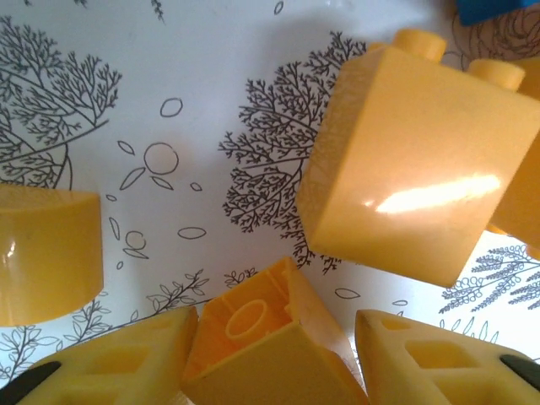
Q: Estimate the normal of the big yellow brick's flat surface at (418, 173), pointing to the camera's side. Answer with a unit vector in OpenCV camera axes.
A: (0.01, 0.29, -0.96)
